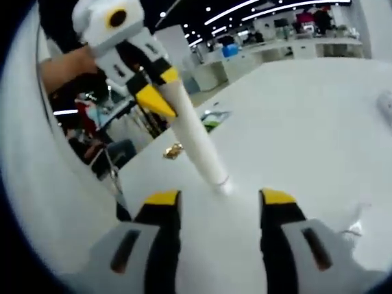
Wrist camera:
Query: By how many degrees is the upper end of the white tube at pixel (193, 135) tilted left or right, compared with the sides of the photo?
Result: 26 degrees left
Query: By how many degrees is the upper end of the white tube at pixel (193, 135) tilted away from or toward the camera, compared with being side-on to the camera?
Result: 27 degrees toward
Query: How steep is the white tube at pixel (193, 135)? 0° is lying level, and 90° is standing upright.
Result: 85 degrees
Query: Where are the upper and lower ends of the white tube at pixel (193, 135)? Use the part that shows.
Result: (170, 82) and (220, 186)
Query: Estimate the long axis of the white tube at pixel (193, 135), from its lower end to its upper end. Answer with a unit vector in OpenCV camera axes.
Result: (-0.40, -0.80, -0.46)
